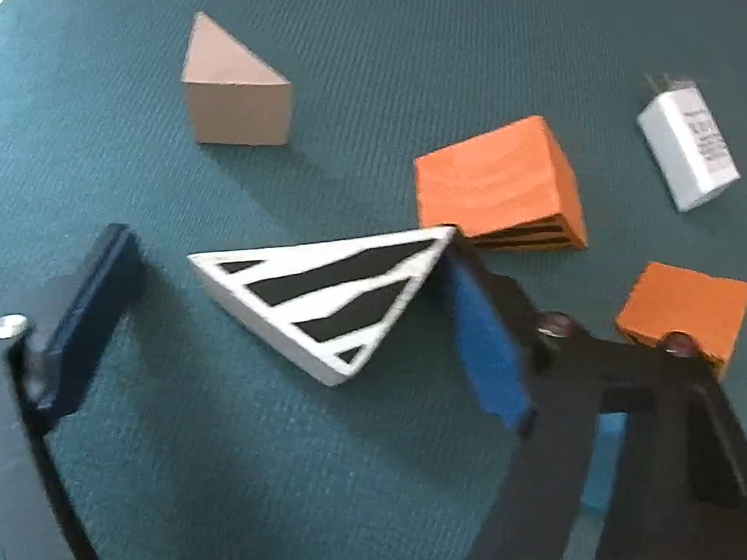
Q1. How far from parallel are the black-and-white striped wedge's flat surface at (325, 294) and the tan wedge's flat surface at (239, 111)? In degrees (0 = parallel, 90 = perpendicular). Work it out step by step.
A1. Normal (right, down, forward): (0.01, -0.54, -0.84)
Other normal: (0.04, 0.95, -0.30)
Result: 75°

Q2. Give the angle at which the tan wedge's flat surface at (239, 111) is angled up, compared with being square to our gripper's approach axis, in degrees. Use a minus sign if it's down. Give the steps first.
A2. Normal (right, down, forward): (0.04, 0.95, -0.30)
Fingers: (-0.17, -0.60, 0.78)
Result: -36

